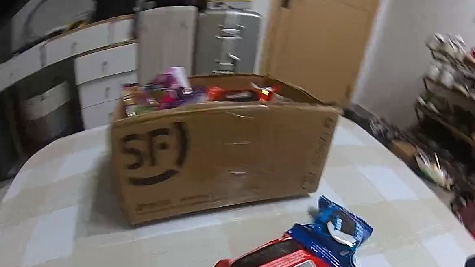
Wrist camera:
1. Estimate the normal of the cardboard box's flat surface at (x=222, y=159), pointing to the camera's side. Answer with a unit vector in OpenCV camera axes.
(0.26, 0.40, -0.88)
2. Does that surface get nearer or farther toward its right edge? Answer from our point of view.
Farther.
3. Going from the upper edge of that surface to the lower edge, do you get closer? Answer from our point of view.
No.
